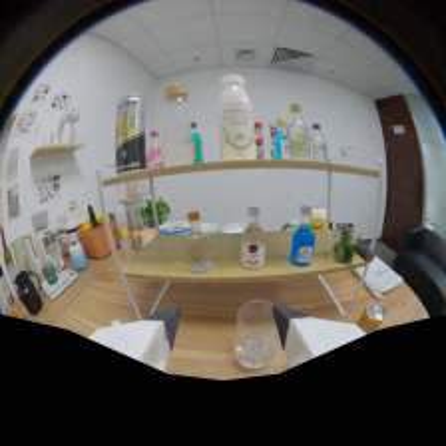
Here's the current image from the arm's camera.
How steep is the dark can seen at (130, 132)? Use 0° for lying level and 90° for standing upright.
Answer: 88 degrees
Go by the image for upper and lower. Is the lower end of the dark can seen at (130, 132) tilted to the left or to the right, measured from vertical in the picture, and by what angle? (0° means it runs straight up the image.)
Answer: left by 2 degrees
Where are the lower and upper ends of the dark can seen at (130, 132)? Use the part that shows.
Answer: (131, 170) and (133, 96)
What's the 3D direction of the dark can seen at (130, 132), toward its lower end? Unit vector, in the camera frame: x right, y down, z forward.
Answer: (0.05, 0.96, 0.26)
